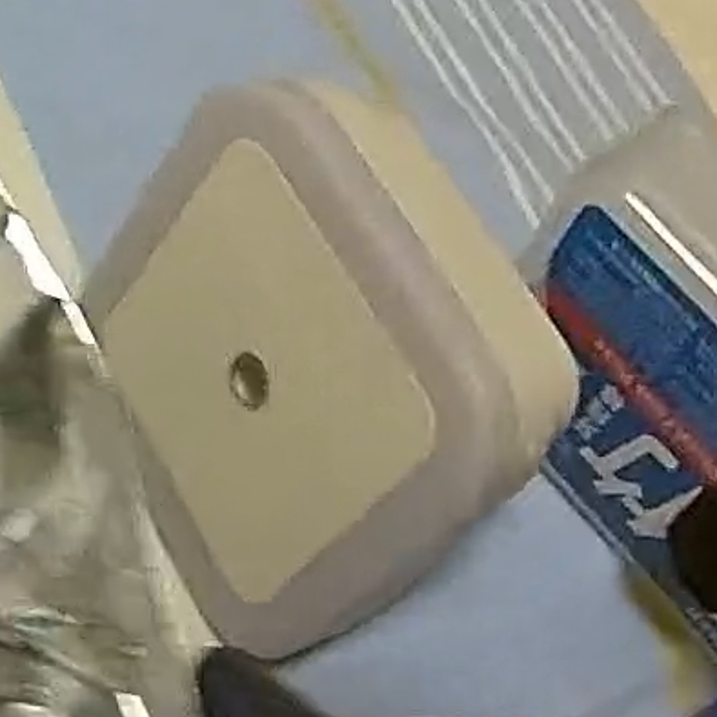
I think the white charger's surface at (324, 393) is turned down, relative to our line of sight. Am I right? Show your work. Normal (right, down, forward): (-0.64, 0.16, -0.75)
Result: yes
